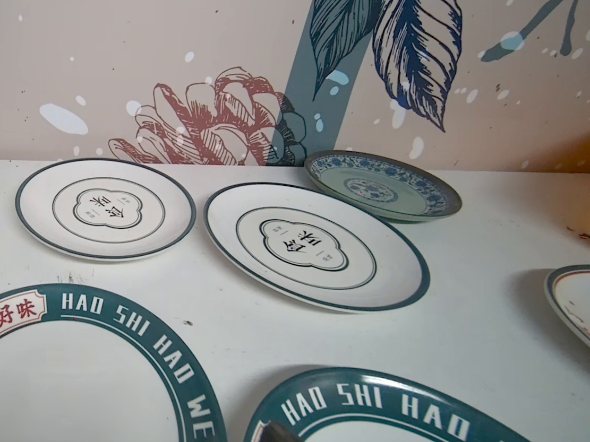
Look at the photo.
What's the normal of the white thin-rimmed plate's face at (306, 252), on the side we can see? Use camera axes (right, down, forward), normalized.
x=0.32, y=-0.83, z=-0.47
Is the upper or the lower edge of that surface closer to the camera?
lower
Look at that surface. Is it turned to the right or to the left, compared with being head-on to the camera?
right
